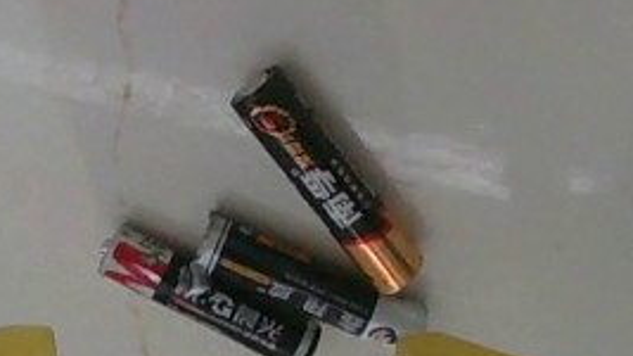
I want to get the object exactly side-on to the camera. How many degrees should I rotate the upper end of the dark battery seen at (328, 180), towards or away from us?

Turn it 20 degrees away from us

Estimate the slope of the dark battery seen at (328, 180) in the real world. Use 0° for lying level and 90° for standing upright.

1 degree

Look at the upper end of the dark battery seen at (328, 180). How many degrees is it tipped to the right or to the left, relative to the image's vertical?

38 degrees left

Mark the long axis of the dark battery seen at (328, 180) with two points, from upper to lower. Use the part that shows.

(252, 81) and (408, 283)

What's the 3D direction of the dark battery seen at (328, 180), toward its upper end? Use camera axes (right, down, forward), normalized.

[-0.58, -0.75, -0.33]

